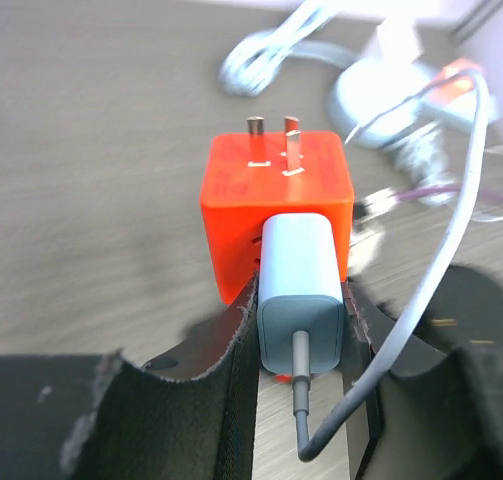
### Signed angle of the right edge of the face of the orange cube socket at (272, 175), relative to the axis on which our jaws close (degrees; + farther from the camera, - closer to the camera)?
1

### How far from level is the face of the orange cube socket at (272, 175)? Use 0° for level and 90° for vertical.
34°.

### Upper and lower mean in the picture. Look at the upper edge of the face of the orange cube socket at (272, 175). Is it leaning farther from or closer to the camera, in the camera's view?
Farther.

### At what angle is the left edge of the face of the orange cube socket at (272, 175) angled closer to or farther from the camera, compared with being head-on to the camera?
3° farther.

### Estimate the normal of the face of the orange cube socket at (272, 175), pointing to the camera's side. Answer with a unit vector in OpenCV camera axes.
(-0.08, -0.72, -0.69)

